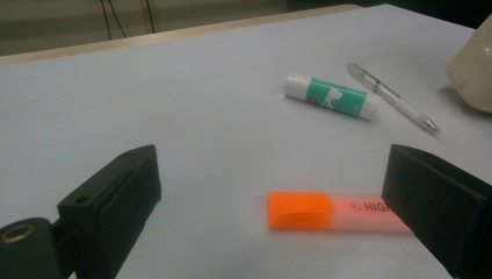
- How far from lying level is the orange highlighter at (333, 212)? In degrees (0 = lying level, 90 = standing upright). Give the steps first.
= Ends: left (268, 208); right (411, 218)
Axis, right to left (right, down, forward): x=-1.00, y=-0.07, z=0.00
Up: x=0.03, y=-0.74, z=-0.67
Result: 1°
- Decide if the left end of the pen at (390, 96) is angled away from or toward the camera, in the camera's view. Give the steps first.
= Ends: left (347, 64); right (439, 133)
Axis, right to left (right, down, forward): x=-0.31, y=-0.65, z=0.70
Result: away from the camera
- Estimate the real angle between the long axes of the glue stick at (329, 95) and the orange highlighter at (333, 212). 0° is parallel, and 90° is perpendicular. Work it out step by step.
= Ends: right (377, 110); left (285, 83)
Axis, left to right (right, down, forward): x=0.87, y=0.35, z=-0.35
Other ends: right (411, 218); left (268, 208)
Other axis, left to right: x=1.00, y=0.07, z=0.00
Result: 27°
